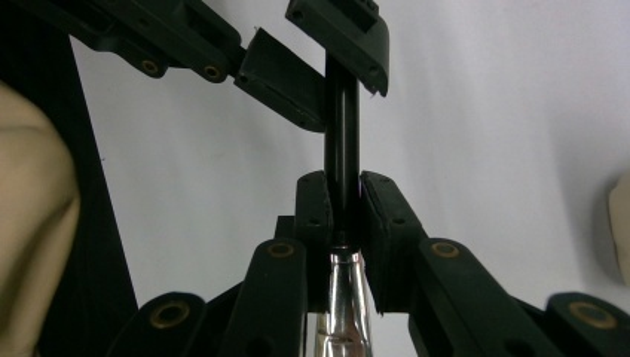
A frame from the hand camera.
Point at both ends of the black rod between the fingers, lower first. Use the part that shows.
column 346, row 245 and column 338, row 54
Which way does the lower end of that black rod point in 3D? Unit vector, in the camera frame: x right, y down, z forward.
(0.03, 1.00, -0.07)
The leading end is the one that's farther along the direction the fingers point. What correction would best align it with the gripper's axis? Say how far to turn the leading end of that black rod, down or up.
turn it down by 68°
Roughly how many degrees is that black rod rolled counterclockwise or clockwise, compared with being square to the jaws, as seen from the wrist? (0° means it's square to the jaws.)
counterclockwise by 2°
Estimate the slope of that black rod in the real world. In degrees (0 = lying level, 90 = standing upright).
6°
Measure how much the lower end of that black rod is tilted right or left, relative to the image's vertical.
right by 2°
